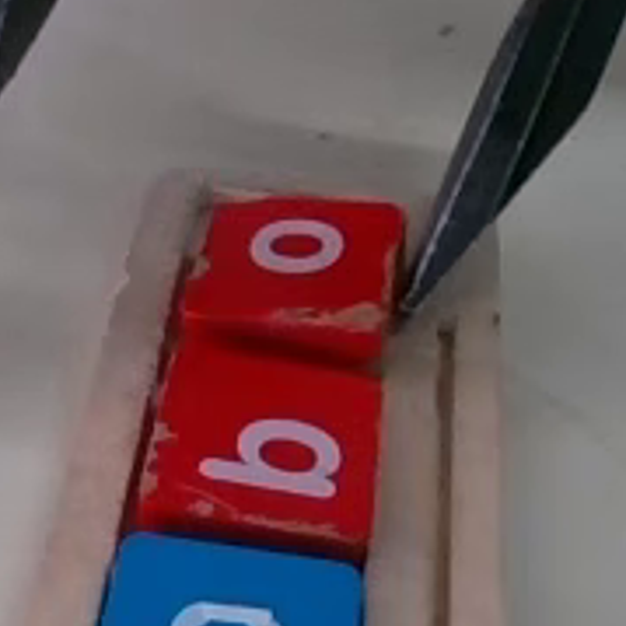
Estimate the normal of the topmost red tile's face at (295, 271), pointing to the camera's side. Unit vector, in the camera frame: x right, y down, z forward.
[0.04, -0.70, -0.71]

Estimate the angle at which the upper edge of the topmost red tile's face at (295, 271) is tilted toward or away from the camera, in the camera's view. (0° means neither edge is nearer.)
Away by 46 degrees

